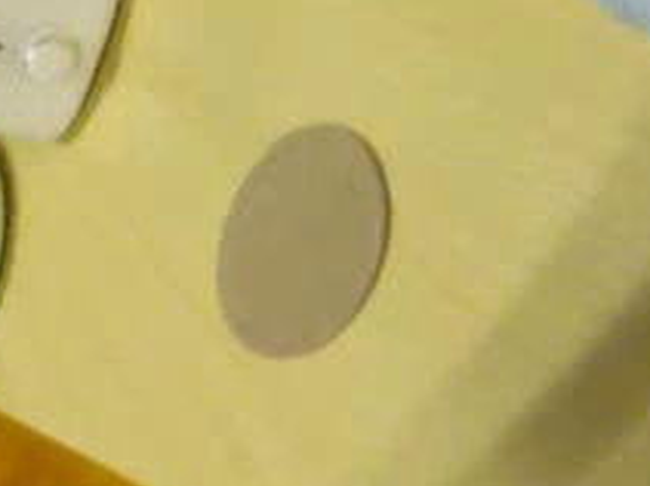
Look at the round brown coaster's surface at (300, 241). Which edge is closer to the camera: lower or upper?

lower

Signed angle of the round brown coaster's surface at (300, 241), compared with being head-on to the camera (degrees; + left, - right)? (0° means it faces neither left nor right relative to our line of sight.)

51

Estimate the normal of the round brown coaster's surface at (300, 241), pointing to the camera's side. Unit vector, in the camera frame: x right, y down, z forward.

[-0.75, -0.16, -0.64]

